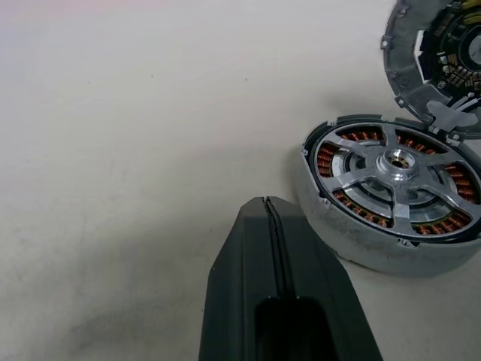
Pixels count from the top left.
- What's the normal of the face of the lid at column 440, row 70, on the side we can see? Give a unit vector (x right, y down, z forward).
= x=-0.61, y=0.36, z=-0.70
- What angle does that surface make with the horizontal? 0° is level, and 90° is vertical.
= 76°
